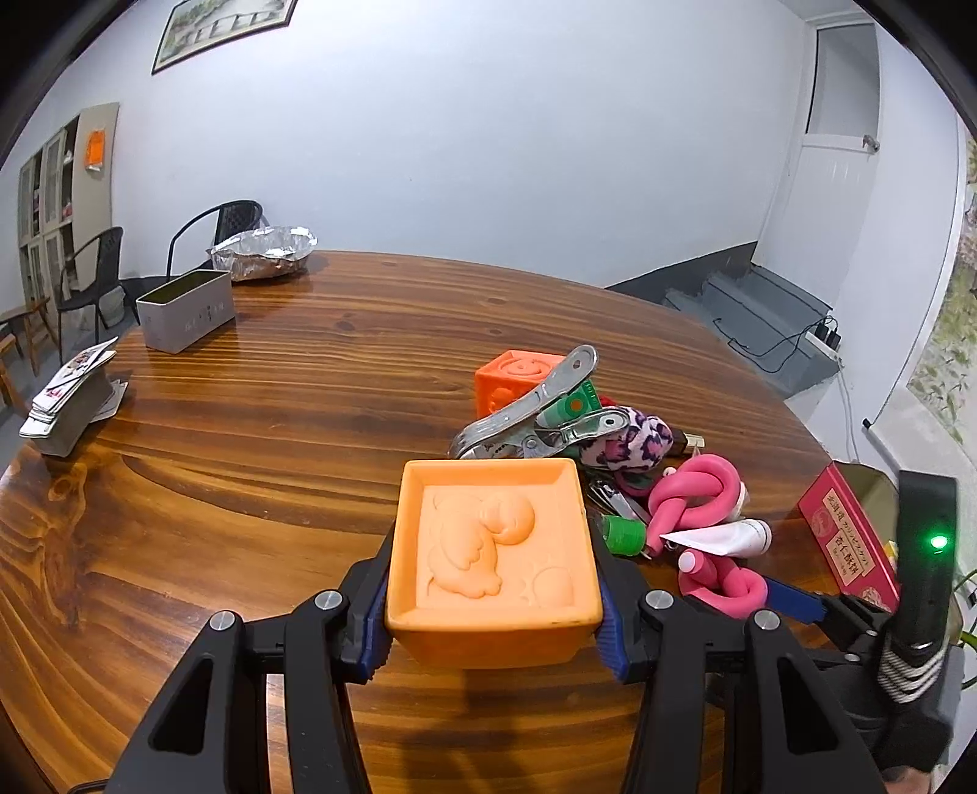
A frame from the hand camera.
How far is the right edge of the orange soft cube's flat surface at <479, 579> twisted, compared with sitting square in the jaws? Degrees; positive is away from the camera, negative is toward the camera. 2
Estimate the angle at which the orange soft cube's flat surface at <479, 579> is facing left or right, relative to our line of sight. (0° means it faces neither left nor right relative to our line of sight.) Right by 1°
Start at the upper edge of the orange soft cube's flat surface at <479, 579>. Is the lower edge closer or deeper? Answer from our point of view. Closer
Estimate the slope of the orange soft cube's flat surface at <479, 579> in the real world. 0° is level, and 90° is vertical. 9°
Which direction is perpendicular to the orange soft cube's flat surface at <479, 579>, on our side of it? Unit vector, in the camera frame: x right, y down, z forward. x=0.03, y=-0.79, z=-0.61
